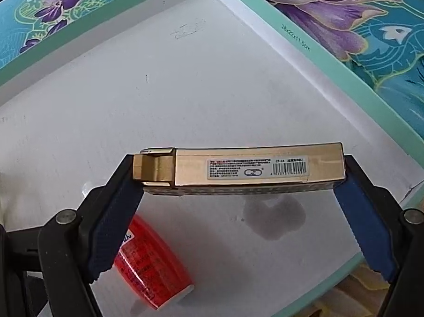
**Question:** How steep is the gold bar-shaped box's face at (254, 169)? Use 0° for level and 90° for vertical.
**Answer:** 9°

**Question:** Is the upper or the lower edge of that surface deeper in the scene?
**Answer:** upper

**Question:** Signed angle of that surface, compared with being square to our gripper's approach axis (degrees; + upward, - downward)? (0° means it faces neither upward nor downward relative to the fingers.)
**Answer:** 42

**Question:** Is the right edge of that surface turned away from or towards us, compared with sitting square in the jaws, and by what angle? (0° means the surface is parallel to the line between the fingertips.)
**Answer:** 2° towards

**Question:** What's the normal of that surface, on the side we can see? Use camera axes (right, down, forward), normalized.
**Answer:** [-0.10, -0.22, -0.97]

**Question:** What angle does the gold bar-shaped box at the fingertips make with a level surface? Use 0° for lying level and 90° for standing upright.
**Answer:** 3°

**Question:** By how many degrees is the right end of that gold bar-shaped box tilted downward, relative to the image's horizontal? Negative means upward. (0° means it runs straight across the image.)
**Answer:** -2

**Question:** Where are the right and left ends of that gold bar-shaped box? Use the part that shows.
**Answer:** (344, 164) and (132, 170)

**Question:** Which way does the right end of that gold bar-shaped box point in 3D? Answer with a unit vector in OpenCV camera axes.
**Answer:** [0.99, -0.02, -0.11]

